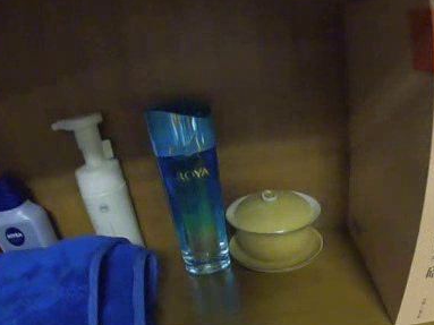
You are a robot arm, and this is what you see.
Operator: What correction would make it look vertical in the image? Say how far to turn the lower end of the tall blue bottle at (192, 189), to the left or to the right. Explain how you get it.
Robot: Ends: lower (208, 274); upper (177, 103)
Result: turn it to the left by 10 deg
